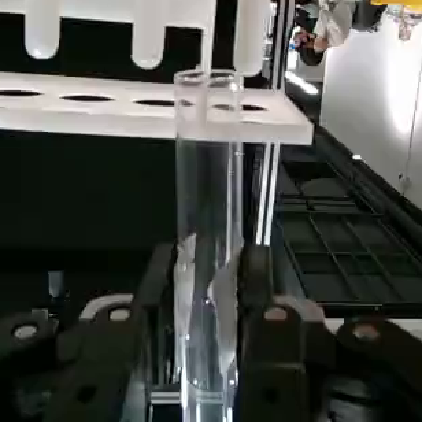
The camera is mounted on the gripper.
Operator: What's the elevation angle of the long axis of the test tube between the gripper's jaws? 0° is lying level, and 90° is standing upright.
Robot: 84°.
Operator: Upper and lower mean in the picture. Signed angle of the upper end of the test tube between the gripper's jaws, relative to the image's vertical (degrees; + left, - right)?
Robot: -1
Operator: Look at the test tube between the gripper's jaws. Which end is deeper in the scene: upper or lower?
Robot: Lower.
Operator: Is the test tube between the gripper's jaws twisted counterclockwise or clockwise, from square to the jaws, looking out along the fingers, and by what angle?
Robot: Clockwise by 1°.
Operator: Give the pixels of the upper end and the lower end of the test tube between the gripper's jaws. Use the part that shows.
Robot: (210, 70) and (204, 421)
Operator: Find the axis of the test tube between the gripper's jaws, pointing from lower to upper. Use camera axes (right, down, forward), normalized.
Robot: (0.01, -0.96, -0.27)
